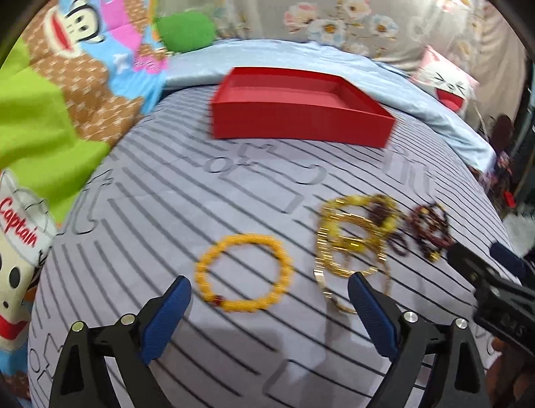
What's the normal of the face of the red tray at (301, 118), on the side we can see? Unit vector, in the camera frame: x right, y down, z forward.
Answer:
(0.03, 0.78, -0.63)
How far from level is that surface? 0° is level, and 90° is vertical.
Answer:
88°.
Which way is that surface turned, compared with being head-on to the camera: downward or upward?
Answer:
Down.
